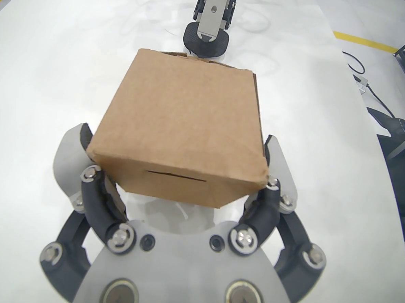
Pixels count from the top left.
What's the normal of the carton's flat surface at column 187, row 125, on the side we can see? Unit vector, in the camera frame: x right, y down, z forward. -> [0.18, -0.37, -0.91]
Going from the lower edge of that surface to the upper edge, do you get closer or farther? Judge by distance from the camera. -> Farther.
